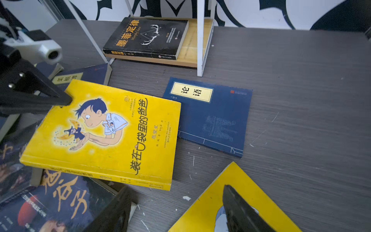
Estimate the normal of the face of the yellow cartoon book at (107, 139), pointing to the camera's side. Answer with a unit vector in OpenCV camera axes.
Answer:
[0.19, -0.48, -0.85]
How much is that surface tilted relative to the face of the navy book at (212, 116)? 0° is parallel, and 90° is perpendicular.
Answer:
18°
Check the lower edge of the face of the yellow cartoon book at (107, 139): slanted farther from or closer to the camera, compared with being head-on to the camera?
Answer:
closer to the camera
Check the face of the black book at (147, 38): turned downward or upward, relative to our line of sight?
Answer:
upward
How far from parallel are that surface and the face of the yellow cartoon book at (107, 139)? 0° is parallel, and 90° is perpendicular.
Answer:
15°
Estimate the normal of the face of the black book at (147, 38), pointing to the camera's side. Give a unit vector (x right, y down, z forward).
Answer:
[-0.06, -0.48, -0.87]
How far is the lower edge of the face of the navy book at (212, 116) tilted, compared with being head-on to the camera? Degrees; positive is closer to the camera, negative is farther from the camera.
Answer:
26
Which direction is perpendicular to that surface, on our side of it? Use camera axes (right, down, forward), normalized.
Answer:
[-0.11, -0.44, -0.89]
